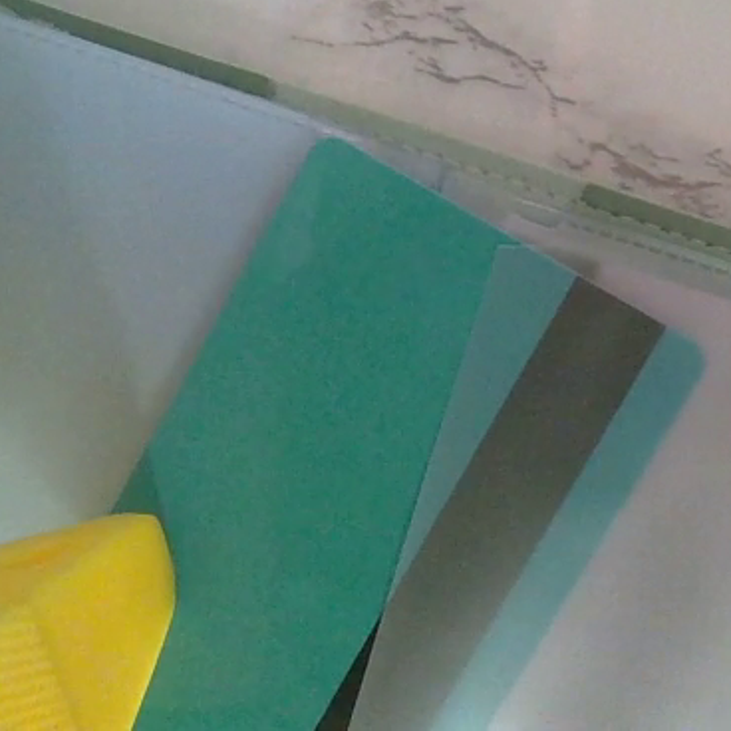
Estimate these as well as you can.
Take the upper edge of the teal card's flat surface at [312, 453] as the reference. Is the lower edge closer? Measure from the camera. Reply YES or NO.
NO
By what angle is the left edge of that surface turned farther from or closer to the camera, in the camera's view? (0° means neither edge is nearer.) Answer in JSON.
{"direction": "farther", "degrees": 18}
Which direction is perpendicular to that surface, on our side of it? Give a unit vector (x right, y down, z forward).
(-0.25, 0.13, -0.96)
